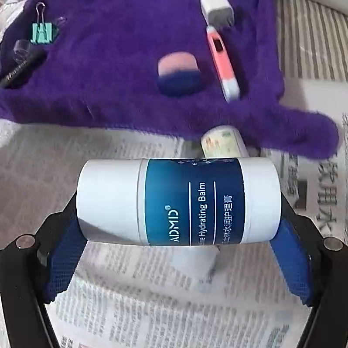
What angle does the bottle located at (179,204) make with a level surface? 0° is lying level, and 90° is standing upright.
9 deg

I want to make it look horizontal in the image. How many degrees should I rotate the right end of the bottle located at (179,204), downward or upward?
Turn it 1 deg downward

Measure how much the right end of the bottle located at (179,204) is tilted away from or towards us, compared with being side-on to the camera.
1 deg towards us

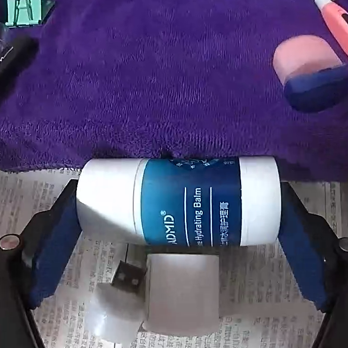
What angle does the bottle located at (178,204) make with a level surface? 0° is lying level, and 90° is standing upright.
1 deg

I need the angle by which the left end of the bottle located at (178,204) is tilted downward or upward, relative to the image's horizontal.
1 deg downward

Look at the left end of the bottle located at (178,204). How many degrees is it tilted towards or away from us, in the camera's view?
9 deg away from us

